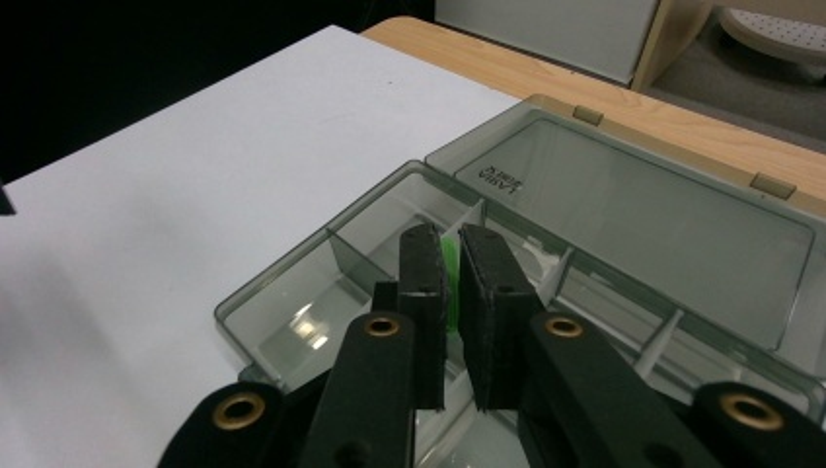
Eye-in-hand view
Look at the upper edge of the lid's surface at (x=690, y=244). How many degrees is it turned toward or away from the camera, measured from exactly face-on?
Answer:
away from the camera by 42 degrees
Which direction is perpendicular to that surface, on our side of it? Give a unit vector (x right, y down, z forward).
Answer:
x=-0.10, y=-0.64, z=-0.76
